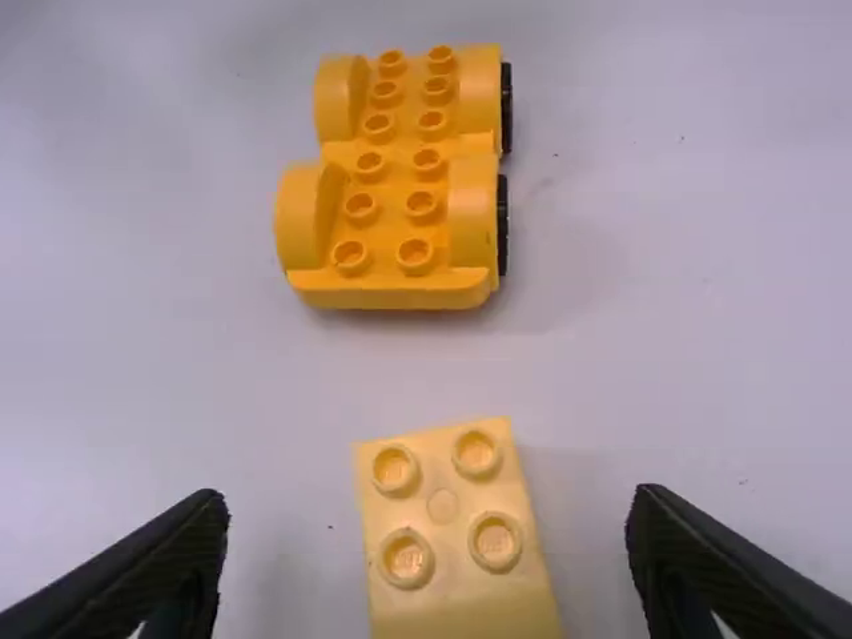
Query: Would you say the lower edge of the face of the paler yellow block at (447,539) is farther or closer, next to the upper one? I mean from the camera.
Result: closer
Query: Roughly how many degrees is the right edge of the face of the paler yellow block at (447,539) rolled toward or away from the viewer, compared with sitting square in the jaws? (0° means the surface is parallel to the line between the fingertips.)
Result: 5 degrees toward
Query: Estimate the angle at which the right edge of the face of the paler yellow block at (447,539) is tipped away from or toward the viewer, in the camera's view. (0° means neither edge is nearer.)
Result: 4 degrees toward
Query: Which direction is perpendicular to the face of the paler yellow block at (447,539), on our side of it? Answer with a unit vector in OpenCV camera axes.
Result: x=-0.10, y=-0.53, z=-0.84
